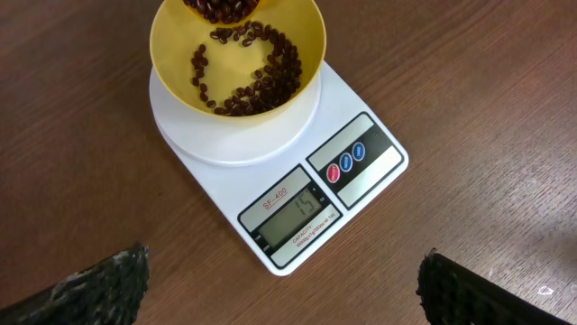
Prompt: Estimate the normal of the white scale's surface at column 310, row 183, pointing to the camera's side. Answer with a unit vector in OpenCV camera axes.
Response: x=0.08, y=-0.14, z=-0.99

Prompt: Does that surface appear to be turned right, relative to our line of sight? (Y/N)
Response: Y

